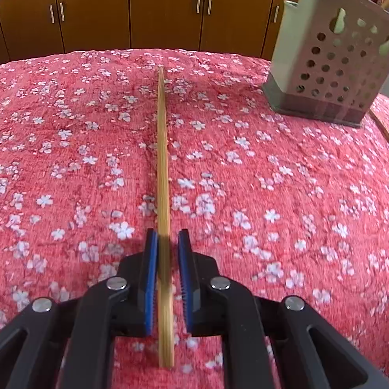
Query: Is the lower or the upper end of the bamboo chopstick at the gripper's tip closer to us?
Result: the lower end
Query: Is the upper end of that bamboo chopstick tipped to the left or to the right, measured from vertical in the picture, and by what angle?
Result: 1° to the left
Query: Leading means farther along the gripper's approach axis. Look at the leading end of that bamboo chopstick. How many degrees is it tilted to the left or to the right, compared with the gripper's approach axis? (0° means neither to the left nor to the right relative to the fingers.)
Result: 2° to the left
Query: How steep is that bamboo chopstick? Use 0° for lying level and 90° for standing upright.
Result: 0°
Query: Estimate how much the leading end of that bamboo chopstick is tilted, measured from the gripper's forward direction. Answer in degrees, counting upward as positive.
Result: 37
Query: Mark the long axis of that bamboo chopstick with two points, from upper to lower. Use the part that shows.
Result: x=160, y=67 and x=166, y=368
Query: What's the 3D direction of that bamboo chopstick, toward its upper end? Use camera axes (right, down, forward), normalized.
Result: (-0.09, -0.82, 0.56)
